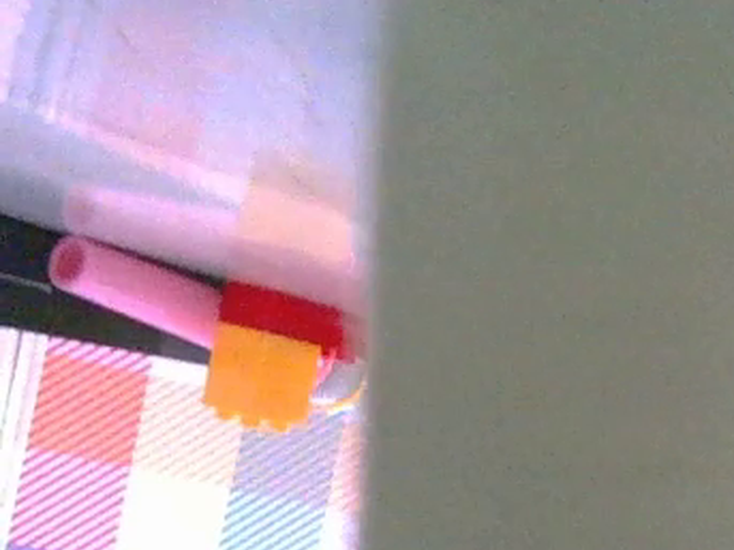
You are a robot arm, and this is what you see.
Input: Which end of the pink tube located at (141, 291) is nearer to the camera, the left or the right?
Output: Left.
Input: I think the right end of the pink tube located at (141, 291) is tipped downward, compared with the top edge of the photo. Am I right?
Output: Yes.
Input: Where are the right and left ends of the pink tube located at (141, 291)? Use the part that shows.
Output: (221, 325) and (51, 254)
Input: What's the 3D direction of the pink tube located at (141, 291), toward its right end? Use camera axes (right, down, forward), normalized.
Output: x=0.59, y=0.35, z=0.73
